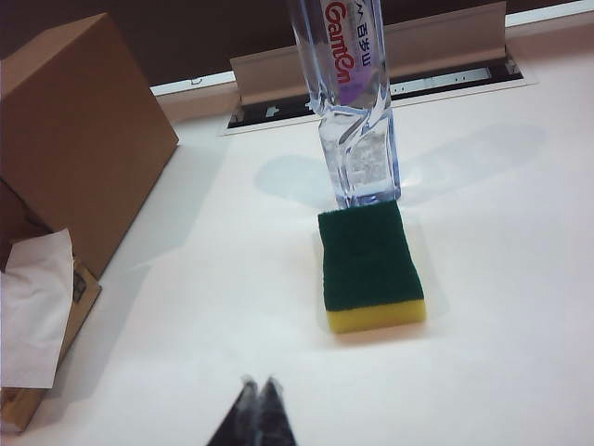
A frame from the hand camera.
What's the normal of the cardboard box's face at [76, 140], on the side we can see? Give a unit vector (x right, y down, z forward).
(0.95, -0.07, -0.30)
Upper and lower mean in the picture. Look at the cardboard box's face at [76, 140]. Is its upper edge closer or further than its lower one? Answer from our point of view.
Further.
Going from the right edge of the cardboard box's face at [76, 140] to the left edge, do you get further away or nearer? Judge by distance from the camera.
Nearer.
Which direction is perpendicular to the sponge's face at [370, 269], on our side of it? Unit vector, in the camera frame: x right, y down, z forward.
(-0.24, -0.69, -0.69)
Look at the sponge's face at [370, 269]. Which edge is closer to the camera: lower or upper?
Lower.
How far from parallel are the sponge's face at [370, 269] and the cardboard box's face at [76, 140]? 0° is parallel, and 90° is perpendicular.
88°.
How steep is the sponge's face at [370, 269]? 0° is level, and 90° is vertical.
1°.
